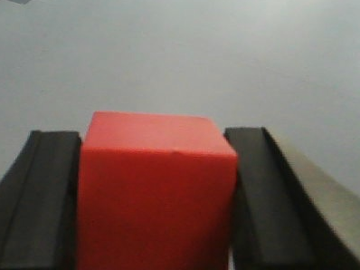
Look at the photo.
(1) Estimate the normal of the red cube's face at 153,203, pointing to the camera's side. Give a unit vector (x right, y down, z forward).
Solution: x=0.14, y=0.43, z=-0.89
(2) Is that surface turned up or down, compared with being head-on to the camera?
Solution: Down
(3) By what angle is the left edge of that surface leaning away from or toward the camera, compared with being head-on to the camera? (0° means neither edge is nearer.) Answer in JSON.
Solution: {"direction": "toward", "degrees": 6}
